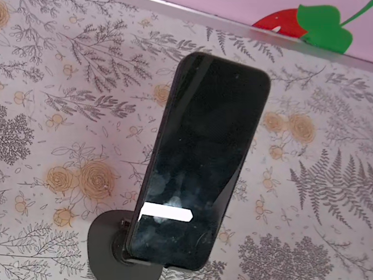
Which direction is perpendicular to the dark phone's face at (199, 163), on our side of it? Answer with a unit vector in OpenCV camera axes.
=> [0.43, 0.04, -0.90]
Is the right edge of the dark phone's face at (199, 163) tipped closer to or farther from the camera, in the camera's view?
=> farther from the camera
